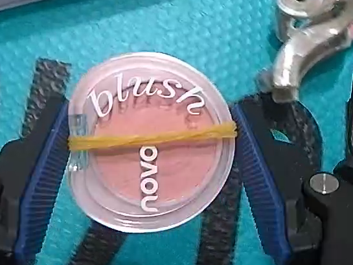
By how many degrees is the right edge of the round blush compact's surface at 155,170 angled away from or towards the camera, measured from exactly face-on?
Away by 2°
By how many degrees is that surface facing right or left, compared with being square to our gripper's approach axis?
0°
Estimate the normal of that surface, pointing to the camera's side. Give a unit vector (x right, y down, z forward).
x=0.09, y=0.06, z=-0.99
